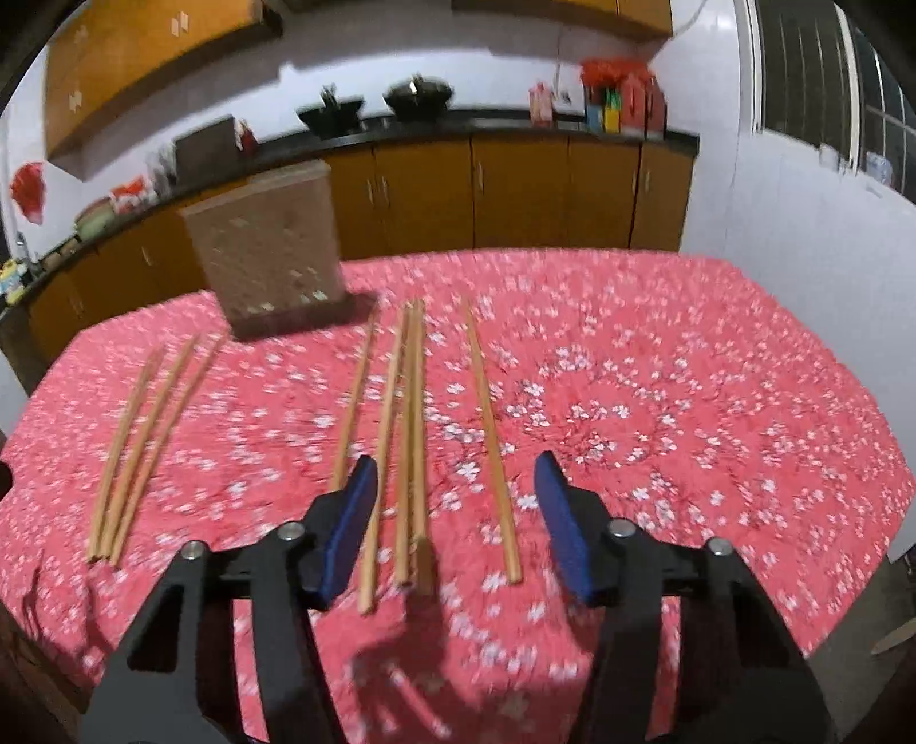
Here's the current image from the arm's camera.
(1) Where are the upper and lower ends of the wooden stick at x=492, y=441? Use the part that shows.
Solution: x=465, y=299 and x=516, y=582
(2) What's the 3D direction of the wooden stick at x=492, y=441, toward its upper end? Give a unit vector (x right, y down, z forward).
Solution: [-0.07, -0.65, 0.76]
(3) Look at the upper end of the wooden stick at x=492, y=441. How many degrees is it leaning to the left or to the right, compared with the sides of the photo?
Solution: 10° to the left
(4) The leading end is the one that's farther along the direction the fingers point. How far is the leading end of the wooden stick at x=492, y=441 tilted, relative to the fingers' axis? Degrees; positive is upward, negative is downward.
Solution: 26
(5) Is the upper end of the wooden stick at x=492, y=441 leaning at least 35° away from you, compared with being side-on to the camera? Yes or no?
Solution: Yes
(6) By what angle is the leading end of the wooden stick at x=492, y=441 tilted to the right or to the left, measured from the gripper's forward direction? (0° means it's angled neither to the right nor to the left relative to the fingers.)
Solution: 5° to the left
